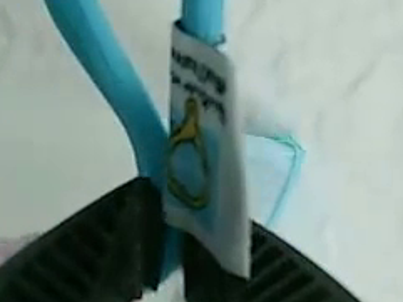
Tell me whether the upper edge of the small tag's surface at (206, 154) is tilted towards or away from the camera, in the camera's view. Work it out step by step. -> Normal (right, down, forward): x=-0.83, y=0.28, z=-0.49
Result: towards the camera
